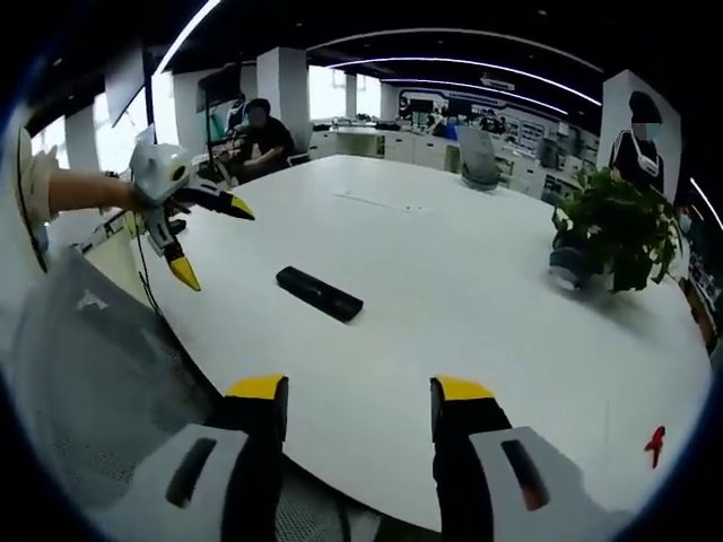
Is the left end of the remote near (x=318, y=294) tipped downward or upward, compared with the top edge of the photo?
Up.

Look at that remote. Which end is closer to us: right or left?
Right.

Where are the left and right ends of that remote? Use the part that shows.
(x=278, y=272) and (x=358, y=315)

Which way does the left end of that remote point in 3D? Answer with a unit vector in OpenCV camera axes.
(-0.83, -0.35, 0.43)

